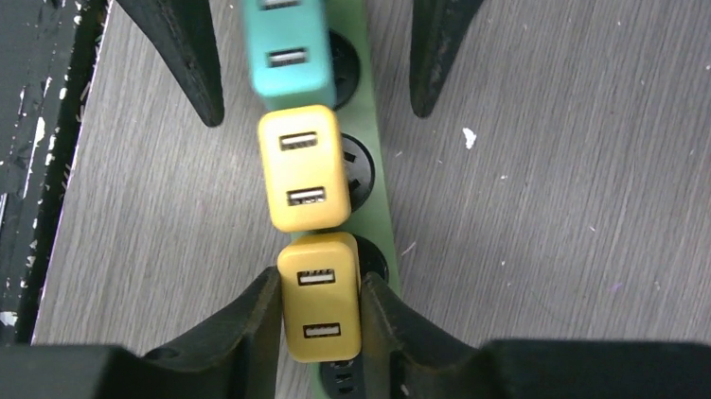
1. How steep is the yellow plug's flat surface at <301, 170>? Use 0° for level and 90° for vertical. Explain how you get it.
Normal (right, down, forward): [0.06, -0.01, -1.00]
Up: [0.10, -0.01, -0.99]
Result: 2°
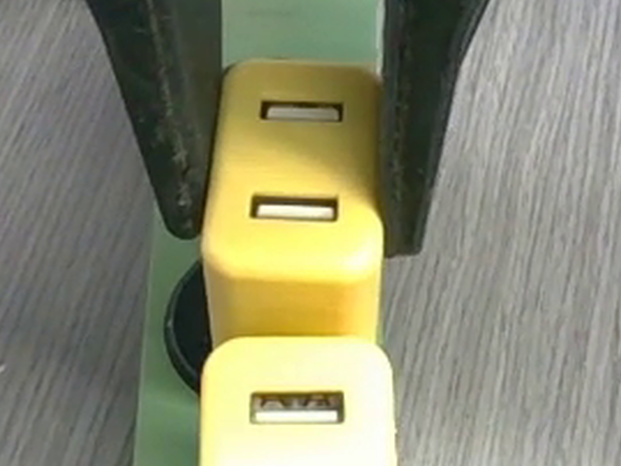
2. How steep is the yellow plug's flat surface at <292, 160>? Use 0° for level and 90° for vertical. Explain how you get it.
Normal (right, down, forward): [0.02, -0.57, -0.82]
Up: [0.05, -0.57, -0.82]
Result: 2°
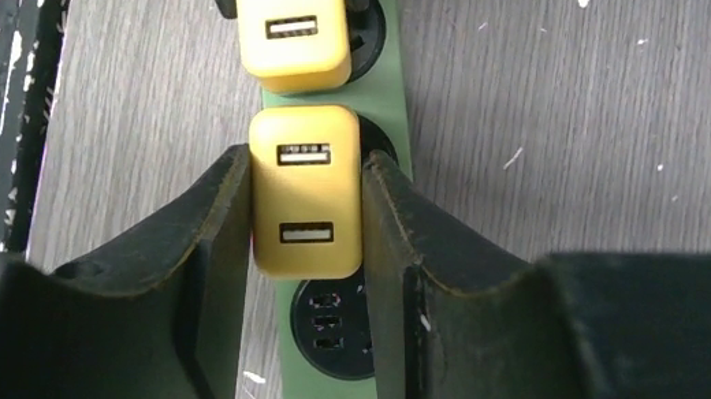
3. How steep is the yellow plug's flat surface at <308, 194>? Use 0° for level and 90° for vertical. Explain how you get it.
Normal (right, down, forward): [0.02, 0.12, -0.99]
Up: [-0.03, 0.13, -0.99]
Result: 3°
